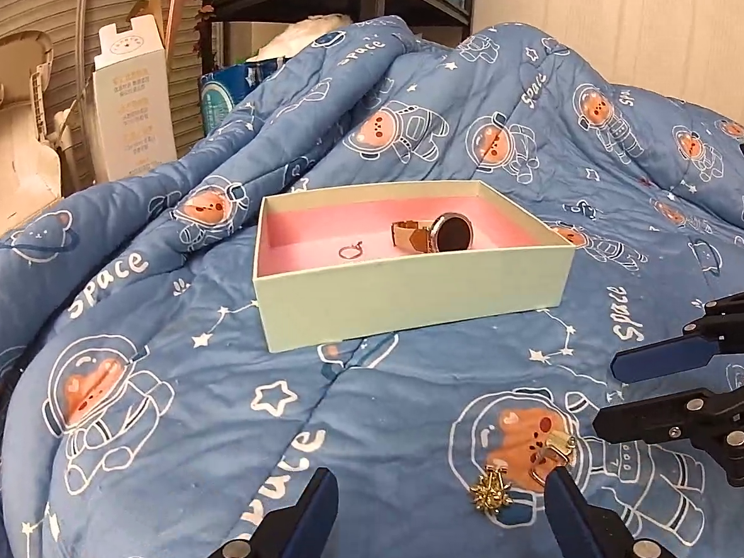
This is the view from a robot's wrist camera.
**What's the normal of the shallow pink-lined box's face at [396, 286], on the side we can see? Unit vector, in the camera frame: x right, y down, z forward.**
[0.22, 0.47, -0.86]

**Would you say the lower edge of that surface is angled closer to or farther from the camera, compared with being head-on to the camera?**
Farther.

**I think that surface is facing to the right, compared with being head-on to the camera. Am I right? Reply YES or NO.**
YES

